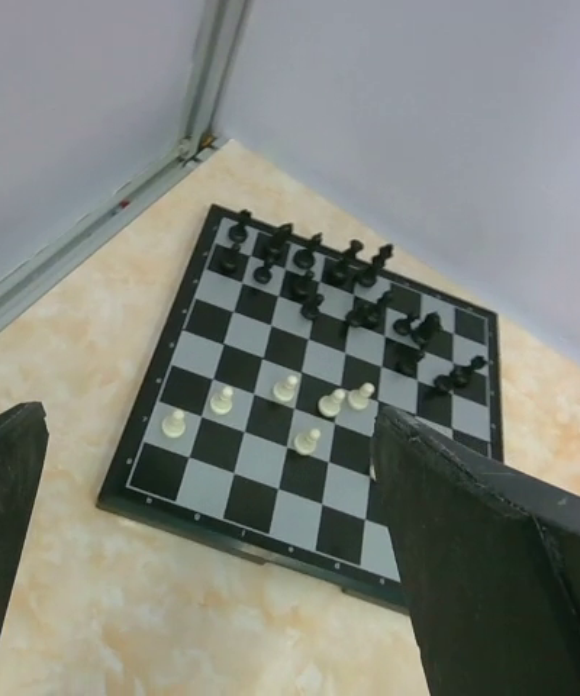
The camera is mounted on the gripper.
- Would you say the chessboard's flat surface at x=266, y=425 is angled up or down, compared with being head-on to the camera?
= Up.
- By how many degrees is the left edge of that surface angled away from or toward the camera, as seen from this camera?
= 21° toward.
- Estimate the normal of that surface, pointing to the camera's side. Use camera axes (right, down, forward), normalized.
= (0.35, -0.52, -0.78)
